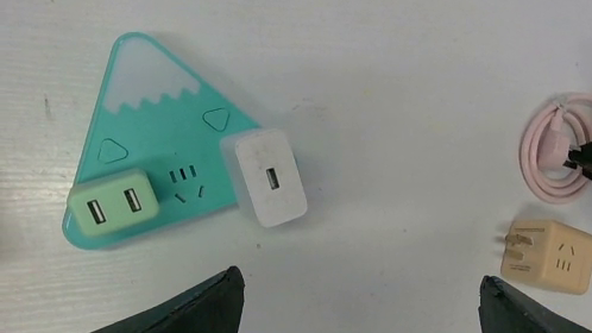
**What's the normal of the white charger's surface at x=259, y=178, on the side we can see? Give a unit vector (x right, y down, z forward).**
(0.31, 0.00, -0.95)

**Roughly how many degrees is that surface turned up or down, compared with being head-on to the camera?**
down by 2 degrees

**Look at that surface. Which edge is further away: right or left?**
right

